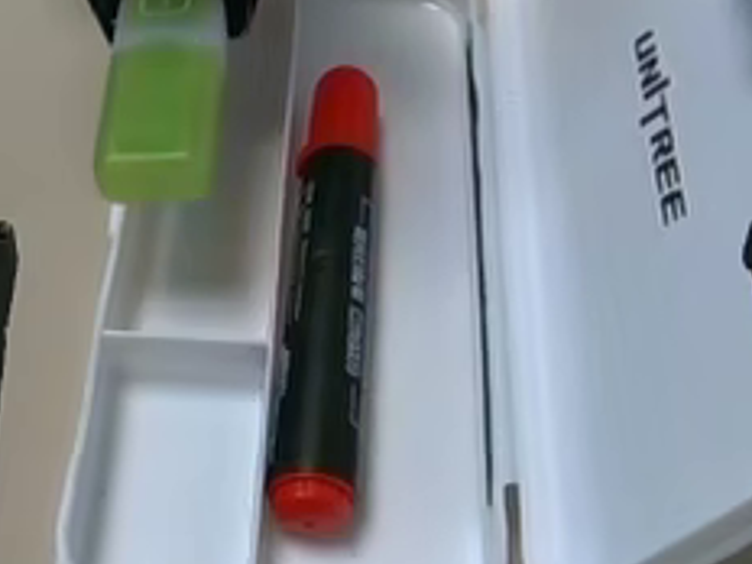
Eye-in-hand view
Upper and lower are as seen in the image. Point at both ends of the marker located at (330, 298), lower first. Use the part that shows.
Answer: (310, 536) and (349, 66)
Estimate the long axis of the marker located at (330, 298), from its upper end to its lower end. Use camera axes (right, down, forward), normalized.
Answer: (-0.04, 0.80, -0.60)
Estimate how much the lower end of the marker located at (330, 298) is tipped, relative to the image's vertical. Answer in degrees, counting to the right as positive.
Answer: -5
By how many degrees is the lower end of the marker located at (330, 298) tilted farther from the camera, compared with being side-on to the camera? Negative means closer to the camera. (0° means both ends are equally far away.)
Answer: -38
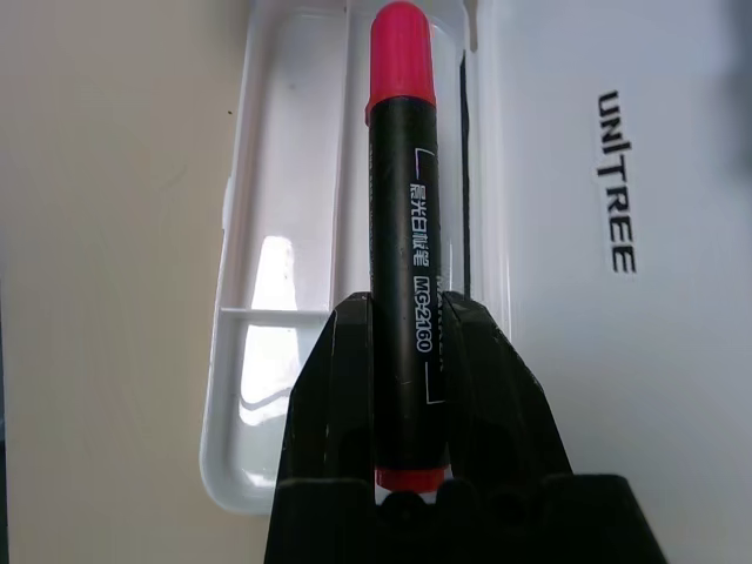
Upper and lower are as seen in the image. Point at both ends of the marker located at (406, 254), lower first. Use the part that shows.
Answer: (414, 492) and (396, 2)
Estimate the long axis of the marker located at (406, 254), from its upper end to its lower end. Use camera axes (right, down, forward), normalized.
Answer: (0.02, 0.98, -0.18)
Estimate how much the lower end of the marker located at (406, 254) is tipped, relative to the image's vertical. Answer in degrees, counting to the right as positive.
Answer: 2
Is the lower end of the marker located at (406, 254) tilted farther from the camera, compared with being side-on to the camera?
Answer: no
